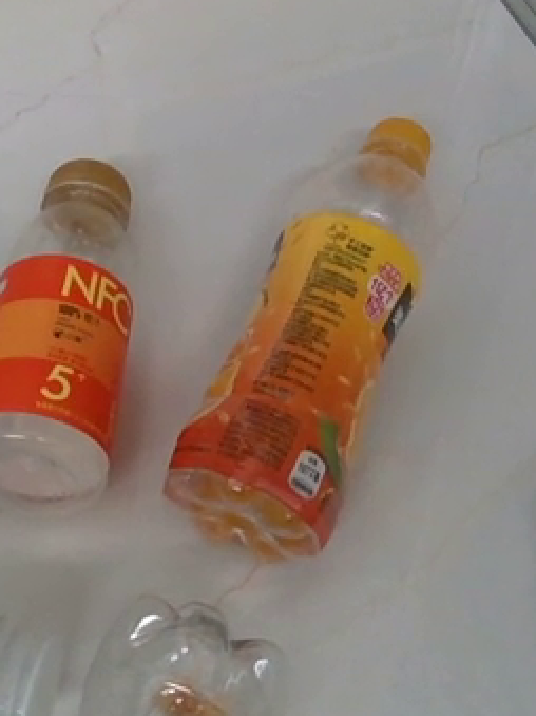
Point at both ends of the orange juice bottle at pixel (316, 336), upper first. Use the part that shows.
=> (401, 117) and (233, 546)
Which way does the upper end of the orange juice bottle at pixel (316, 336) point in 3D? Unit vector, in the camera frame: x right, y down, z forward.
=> [0.33, -0.78, 0.53]
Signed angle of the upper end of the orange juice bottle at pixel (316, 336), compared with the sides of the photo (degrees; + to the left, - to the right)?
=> -21
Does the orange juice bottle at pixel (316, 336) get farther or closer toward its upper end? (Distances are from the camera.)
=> farther
